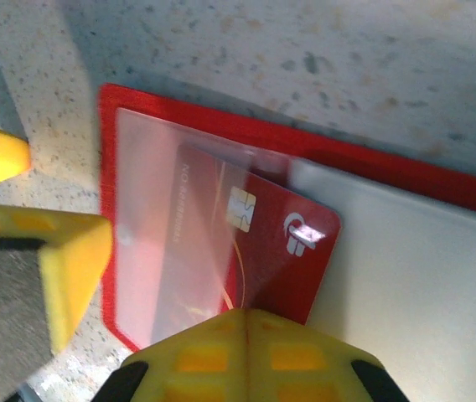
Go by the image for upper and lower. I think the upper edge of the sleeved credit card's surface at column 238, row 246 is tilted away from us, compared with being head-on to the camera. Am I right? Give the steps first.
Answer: Normal (right, down, forward): [-0.60, 0.19, -0.77]
Result: No.
